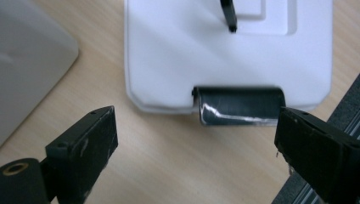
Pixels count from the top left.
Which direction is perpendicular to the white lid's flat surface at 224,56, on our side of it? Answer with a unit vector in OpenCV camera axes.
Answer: [0.08, -0.04, -1.00]
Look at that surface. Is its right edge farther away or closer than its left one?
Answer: farther away
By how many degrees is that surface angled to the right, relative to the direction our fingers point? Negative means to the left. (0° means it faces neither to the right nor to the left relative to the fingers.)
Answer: 4
